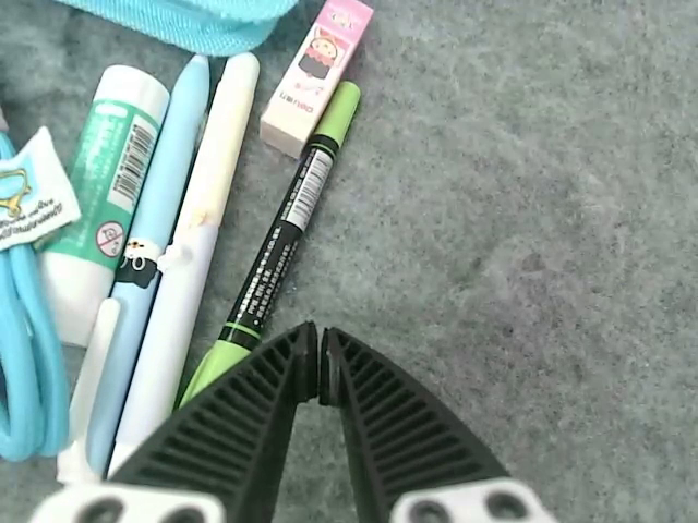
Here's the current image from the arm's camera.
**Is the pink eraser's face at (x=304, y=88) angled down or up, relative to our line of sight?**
up

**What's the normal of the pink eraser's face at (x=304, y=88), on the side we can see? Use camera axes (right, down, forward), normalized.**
(0.20, -0.20, -0.96)

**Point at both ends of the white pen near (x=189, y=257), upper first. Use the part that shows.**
(x=244, y=51) and (x=129, y=477)

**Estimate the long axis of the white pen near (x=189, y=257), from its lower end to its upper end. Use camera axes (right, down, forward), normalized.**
(0.17, -0.95, 0.26)

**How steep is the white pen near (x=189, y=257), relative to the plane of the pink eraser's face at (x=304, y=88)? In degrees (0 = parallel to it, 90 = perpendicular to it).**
1 degree

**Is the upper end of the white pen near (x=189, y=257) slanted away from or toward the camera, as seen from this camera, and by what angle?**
away from the camera by 14 degrees

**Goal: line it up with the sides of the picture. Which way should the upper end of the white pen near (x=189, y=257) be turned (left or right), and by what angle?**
turn it left by 15 degrees

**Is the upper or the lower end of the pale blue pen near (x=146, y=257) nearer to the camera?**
the lower end

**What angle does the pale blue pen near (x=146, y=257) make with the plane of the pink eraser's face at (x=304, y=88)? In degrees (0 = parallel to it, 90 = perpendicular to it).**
3 degrees

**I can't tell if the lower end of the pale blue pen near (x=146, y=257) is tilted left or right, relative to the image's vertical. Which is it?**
left

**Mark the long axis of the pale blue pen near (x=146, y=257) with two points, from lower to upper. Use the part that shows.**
(x=91, y=475) and (x=197, y=54)

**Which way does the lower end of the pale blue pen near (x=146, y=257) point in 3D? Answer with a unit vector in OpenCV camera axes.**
(-0.12, 0.95, -0.28)

